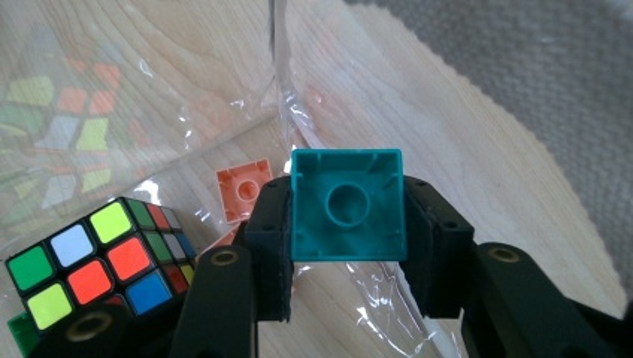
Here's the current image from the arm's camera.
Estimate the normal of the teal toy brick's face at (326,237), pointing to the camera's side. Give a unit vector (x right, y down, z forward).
x=-0.02, y=-0.28, z=-0.96
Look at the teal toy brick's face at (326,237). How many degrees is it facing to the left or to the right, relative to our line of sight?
0 degrees
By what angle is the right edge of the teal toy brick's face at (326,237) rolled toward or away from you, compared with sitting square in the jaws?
toward me by 2 degrees
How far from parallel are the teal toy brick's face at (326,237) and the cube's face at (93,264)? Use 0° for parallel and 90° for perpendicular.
7 degrees
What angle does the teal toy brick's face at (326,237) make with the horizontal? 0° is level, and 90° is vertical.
6 degrees
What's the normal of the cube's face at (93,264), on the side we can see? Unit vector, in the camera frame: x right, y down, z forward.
x=0.05, y=-0.20, z=-0.98
